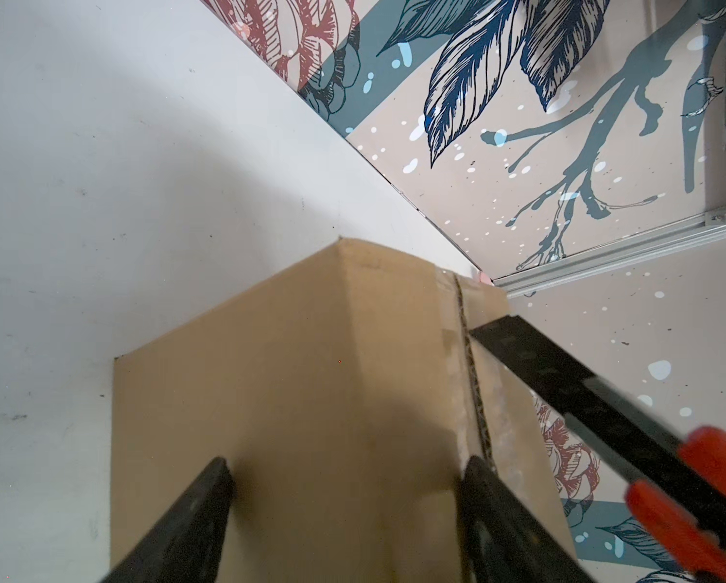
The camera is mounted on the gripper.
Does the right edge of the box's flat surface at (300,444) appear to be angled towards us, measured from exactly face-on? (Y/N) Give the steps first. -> Normal (right, down, forward): [-0.58, -0.11, -0.81]
Result: Y
